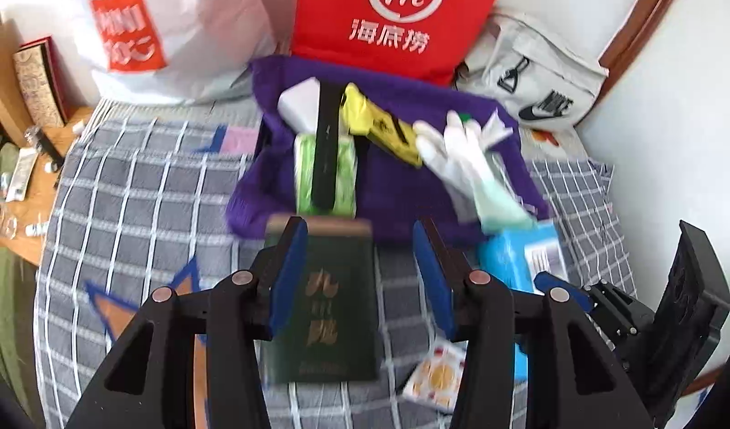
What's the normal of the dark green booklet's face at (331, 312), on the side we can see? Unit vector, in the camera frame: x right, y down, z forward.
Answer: (0.27, -0.38, -0.88)
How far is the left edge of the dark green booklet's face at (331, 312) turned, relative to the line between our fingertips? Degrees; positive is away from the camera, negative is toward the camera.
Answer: -14
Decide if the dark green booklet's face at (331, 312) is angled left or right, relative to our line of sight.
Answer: Right
